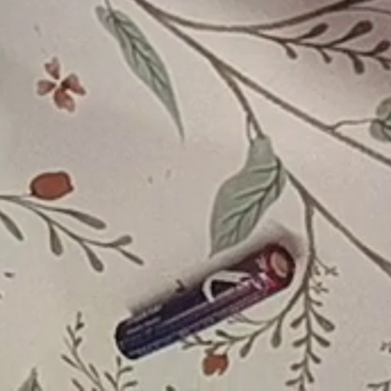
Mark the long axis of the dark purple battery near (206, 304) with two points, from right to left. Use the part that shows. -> (293, 257) and (118, 346)
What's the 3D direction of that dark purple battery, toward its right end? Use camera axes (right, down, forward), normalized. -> x=0.74, y=-0.45, z=-0.50
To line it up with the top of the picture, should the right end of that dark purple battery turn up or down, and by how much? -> turn it down by 27 deg
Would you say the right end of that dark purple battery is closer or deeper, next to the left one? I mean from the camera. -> closer
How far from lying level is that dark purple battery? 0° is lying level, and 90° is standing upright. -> 0 deg
